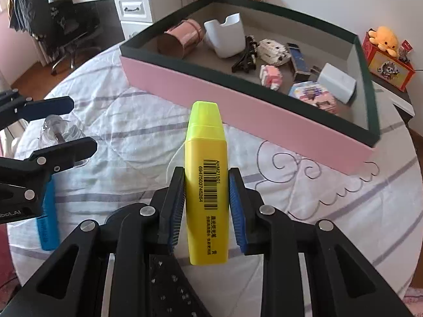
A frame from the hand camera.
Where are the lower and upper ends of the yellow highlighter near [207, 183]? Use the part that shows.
[209, 264] and [206, 101]
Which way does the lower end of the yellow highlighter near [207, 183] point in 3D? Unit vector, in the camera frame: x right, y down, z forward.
x=0.03, y=0.97, z=-0.24
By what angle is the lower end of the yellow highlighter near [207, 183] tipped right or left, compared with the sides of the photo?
right by 1°
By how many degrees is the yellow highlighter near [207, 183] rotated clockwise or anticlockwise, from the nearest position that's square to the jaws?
anticlockwise by 1°
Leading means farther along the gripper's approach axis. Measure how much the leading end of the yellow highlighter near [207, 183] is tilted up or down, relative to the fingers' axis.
up by 52°
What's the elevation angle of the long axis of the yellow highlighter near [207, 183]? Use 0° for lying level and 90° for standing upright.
14°
